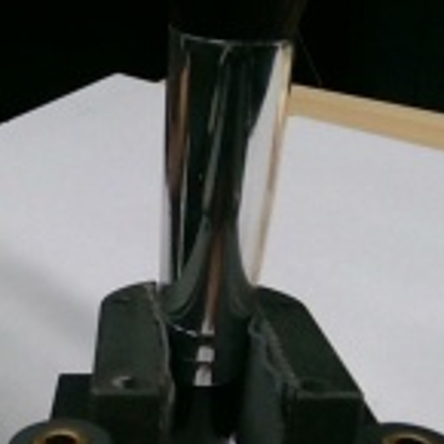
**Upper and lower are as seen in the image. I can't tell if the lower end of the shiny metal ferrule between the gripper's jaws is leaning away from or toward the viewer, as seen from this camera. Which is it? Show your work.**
Ends: lower (197, 384); upper (240, 36)
Axis, upper to lower (right, down, forward): x=-0.11, y=0.89, z=0.43
Result: Away

